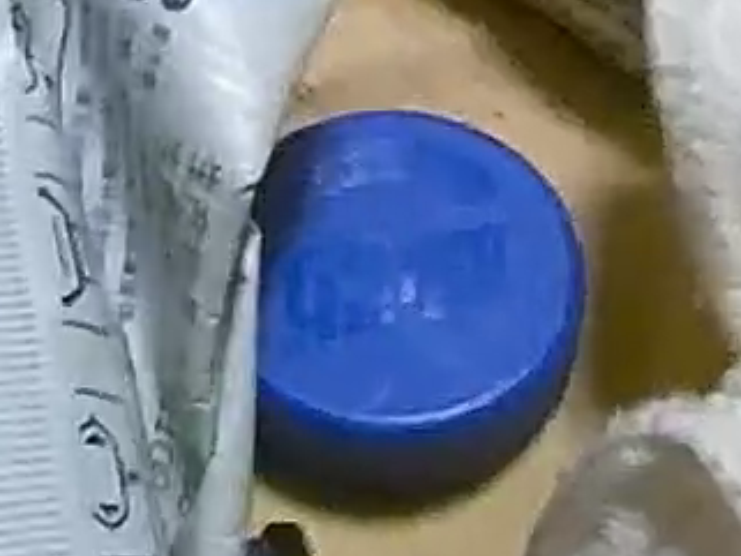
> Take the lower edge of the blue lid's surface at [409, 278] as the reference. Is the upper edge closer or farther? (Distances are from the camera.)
farther
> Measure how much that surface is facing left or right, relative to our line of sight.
right by 7 degrees
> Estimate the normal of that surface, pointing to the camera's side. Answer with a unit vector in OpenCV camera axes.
x=0.09, y=-0.49, z=-0.87
